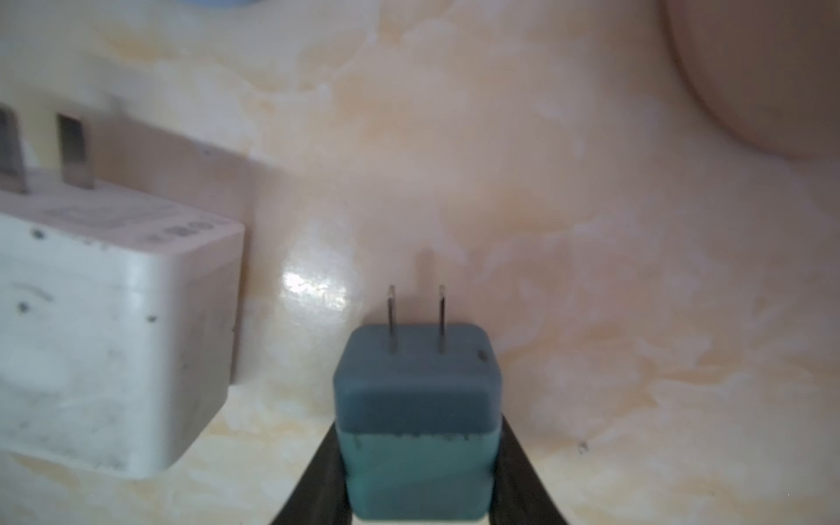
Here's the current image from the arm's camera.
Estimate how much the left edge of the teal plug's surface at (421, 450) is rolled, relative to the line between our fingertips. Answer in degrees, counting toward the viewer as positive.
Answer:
-2
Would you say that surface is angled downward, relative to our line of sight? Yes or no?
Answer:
yes
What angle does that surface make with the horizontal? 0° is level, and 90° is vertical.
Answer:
2 degrees
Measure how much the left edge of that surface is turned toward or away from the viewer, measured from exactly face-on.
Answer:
away by 1 degree
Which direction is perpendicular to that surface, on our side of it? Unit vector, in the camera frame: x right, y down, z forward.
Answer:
[-0.01, 0.27, -0.96]
